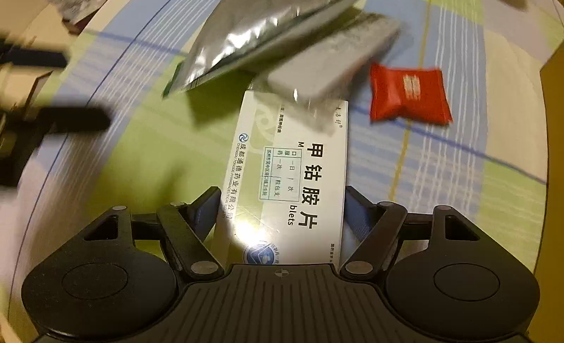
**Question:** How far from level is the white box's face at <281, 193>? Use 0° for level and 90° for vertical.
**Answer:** 2 degrees.

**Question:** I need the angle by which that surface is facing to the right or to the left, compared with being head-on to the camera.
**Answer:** 4 degrees to the left.

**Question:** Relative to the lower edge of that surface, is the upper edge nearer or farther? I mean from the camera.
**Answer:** Farther.

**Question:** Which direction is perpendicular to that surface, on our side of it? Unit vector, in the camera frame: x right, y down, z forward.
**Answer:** x=-0.07, y=-0.30, z=-0.95

